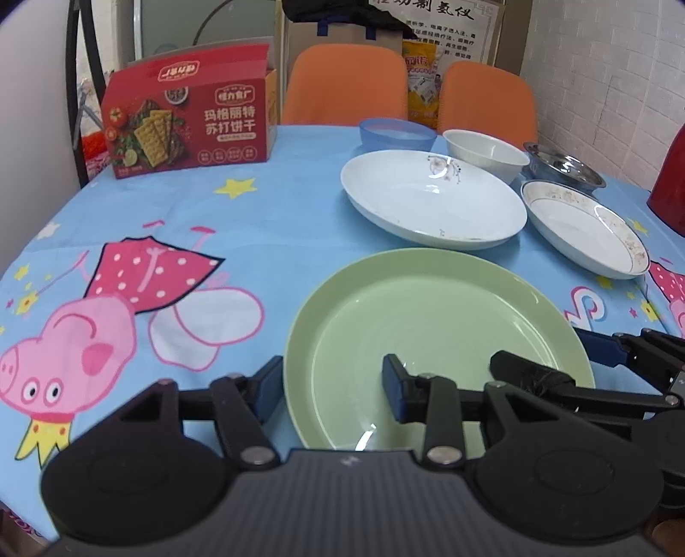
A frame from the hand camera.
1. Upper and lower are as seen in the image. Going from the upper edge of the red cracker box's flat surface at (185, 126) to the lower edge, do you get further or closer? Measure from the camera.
Further.
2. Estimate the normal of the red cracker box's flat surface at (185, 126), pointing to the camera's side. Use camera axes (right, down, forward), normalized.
x=0.10, y=0.66, z=-0.74
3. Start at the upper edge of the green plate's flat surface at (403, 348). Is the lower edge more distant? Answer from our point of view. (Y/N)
N
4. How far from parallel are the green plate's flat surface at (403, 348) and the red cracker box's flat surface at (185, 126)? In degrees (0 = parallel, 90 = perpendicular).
85°.
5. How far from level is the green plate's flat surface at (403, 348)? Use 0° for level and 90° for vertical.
4°.
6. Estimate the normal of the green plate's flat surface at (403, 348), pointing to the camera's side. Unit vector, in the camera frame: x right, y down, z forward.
x=0.06, y=-0.69, z=-0.72
